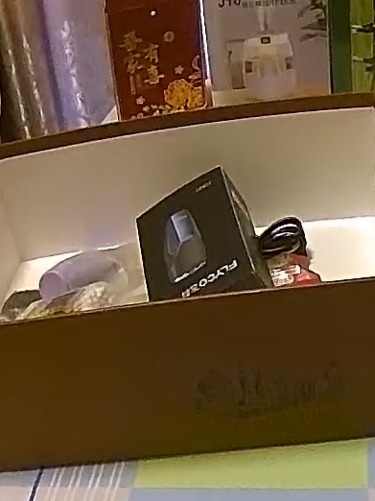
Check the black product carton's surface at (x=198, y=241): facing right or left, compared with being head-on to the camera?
Left
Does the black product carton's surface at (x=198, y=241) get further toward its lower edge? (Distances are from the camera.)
No
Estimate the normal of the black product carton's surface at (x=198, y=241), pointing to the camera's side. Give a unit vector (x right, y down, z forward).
x=-0.51, y=-0.60, z=-0.61
